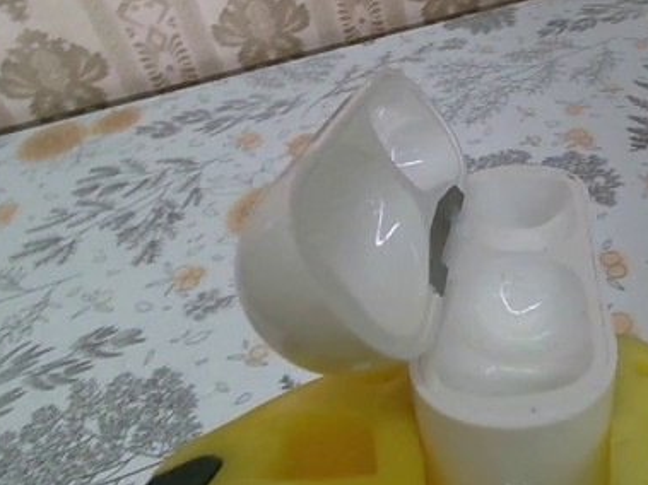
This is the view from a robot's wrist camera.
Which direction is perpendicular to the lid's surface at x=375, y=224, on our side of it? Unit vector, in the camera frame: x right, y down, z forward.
[0.67, -0.54, -0.50]

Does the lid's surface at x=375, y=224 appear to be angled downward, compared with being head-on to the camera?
no

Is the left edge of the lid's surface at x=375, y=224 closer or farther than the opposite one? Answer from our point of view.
closer

